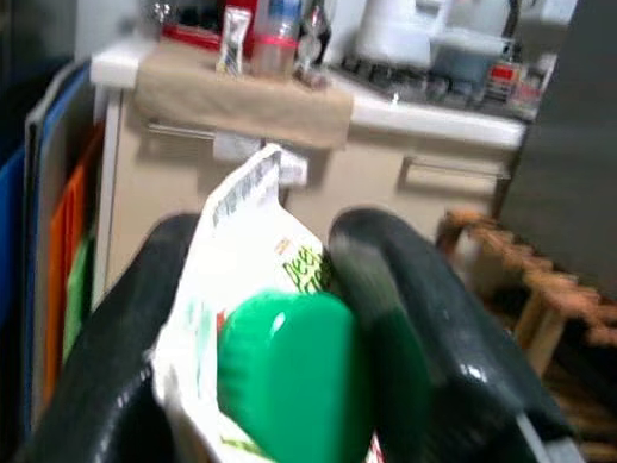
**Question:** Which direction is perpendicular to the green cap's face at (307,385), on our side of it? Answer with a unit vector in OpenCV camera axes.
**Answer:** x=0.50, y=-0.11, z=-0.86

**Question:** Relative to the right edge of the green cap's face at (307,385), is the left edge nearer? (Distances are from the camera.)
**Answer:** Yes.

